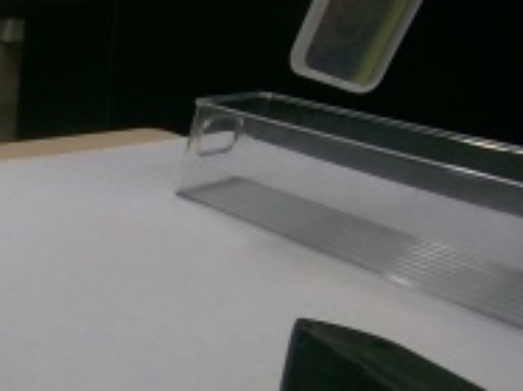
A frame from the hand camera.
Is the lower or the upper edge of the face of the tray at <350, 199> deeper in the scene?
Lower.
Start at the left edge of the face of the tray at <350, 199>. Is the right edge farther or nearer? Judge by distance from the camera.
Nearer.
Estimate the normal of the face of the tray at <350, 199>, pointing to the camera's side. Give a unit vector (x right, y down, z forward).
x=-0.49, y=0.16, z=-0.86
